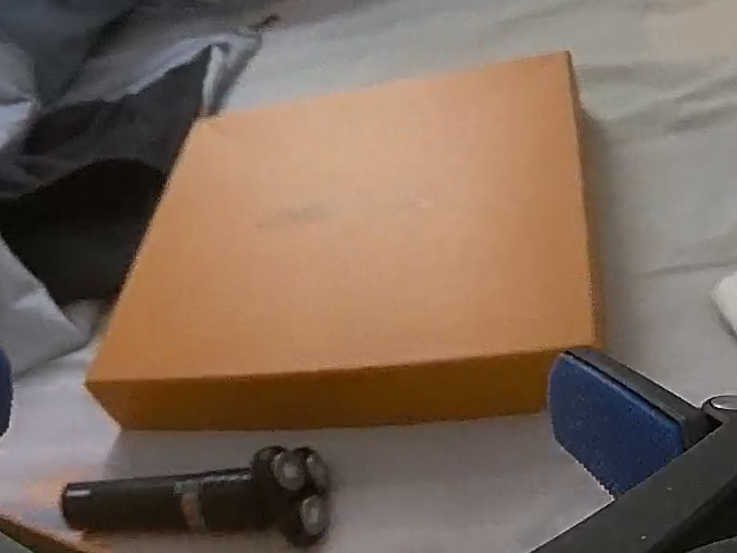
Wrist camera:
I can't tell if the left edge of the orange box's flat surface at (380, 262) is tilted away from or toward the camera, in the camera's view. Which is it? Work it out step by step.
Normal (right, down, forward): x=-0.30, y=-0.65, z=-0.70
Result: Away from the camera.
